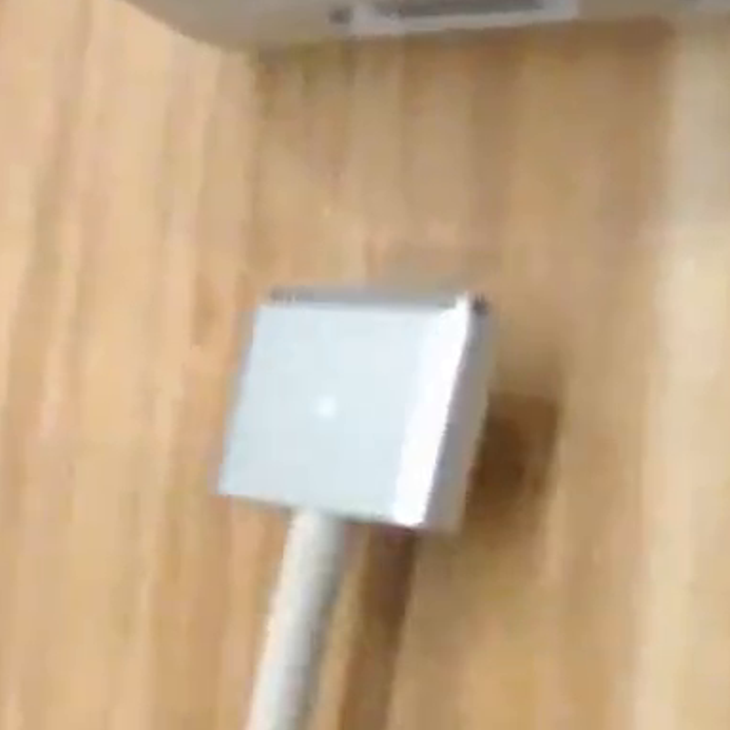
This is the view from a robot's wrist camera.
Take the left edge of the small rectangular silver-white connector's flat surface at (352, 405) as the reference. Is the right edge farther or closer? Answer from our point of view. closer
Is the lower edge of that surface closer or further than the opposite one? closer
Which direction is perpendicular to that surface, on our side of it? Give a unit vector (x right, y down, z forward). (-0.56, -0.28, -0.78)
